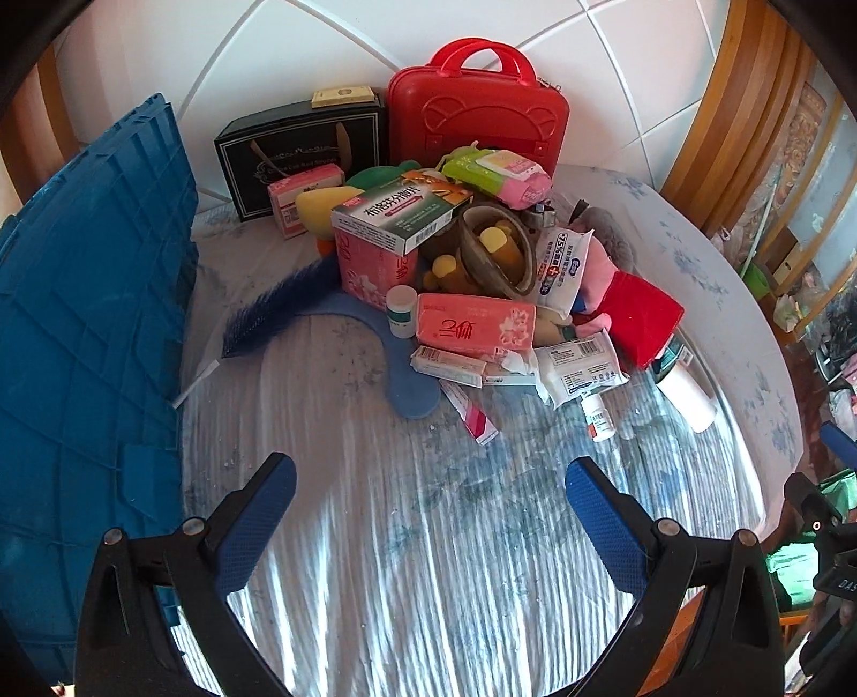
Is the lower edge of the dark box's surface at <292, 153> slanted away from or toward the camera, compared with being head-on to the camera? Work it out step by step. Normal (right, down, forward): [0.17, 0.83, -0.53]
Result: away
